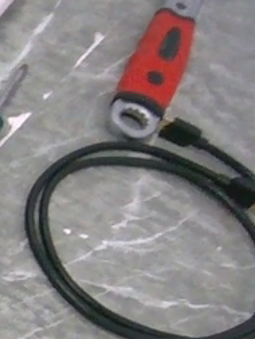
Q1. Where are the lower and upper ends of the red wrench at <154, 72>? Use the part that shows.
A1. <126, 137> and <185, 0>

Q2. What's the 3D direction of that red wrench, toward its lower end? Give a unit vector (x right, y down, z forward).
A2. (-0.19, 0.68, -0.71)

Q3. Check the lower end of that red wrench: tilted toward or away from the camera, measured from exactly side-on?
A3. toward the camera

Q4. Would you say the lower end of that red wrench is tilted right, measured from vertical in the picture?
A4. no

